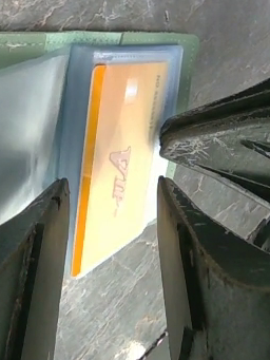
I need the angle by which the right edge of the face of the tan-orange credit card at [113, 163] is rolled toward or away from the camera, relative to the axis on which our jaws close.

51° away

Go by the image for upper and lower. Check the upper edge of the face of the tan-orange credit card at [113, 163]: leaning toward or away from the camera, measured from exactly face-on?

toward

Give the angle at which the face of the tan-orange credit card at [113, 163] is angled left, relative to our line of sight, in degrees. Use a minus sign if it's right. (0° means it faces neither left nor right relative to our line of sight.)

-54

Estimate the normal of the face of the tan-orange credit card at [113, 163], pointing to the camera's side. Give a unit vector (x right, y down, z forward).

x=0.81, y=0.30, z=-0.51

